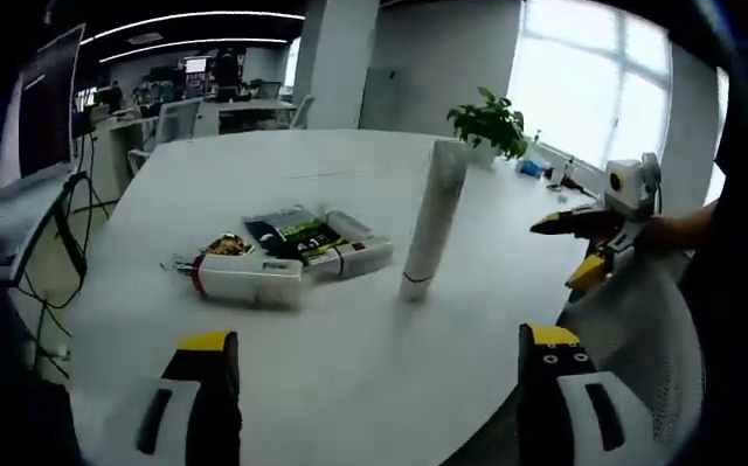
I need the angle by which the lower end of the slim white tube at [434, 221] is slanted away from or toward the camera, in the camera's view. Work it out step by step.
Ends: lower [411, 301]; upper [452, 141]
Axis, upper to lower (right, down, forward): [-0.11, 0.84, 0.53]
Result: 30 degrees away.
